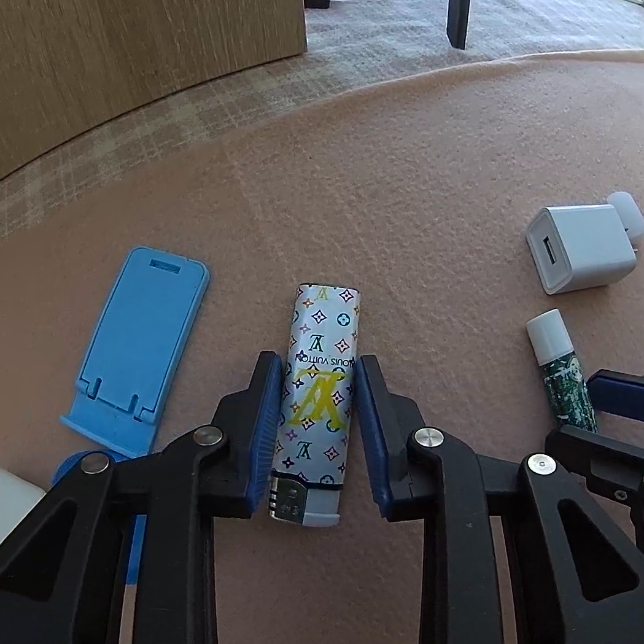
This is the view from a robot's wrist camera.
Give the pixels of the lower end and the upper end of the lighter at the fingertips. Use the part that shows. x=301, y=526 and x=328, y=285
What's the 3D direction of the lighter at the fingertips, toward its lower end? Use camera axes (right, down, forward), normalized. [-0.10, 0.95, -0.29]
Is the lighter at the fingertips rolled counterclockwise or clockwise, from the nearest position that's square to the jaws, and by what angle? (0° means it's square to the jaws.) 8° clockwise
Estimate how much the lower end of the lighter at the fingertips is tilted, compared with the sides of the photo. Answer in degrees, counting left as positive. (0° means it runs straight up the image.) 6
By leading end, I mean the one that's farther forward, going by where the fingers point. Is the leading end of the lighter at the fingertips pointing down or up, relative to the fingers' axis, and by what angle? 49° up
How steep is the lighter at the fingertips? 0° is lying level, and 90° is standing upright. 1°
